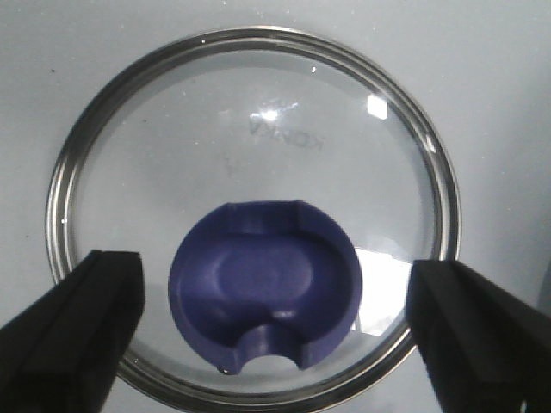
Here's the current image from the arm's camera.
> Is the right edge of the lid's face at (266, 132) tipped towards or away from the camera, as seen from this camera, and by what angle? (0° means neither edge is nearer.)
Away from the camera by 2 deg.
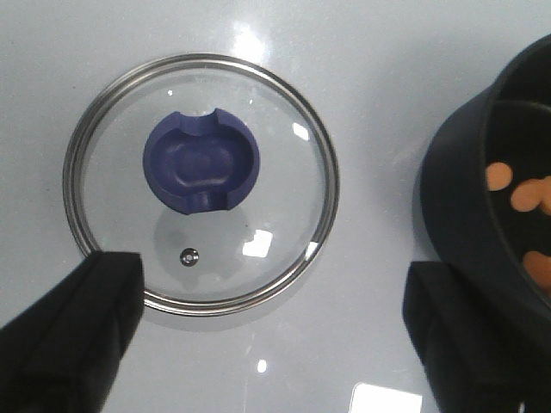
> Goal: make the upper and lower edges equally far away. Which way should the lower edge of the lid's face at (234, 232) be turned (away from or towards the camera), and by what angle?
Turn it away from the camera by 5 deg.
